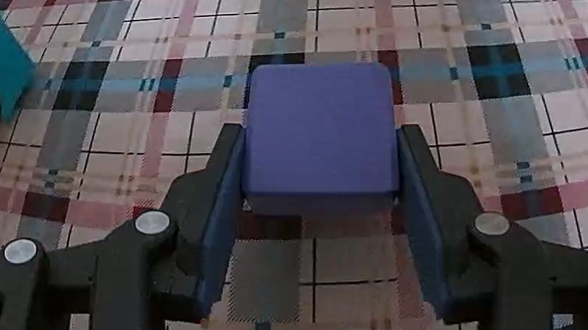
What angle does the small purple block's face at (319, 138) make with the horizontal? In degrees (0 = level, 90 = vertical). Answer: 2 degrees
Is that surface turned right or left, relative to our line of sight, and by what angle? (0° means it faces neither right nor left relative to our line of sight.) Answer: left by 3 degrees
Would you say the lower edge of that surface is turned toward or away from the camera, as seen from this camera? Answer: toward the camera
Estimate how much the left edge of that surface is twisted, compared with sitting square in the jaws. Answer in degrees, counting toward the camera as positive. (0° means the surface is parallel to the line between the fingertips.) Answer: -3
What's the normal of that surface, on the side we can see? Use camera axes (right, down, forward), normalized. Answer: (-0.10, -0.38, -0.92)
